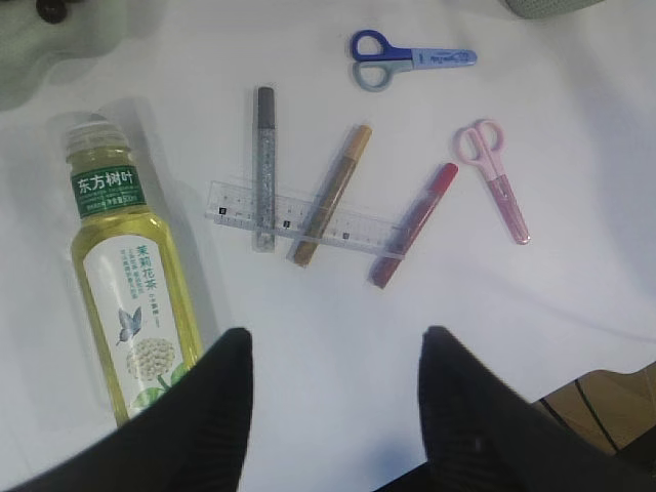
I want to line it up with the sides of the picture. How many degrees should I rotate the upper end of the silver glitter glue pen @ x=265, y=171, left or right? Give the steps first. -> Ends: upper x=266, y=87; lower x=263, y=251
Result: turn it left by 1°
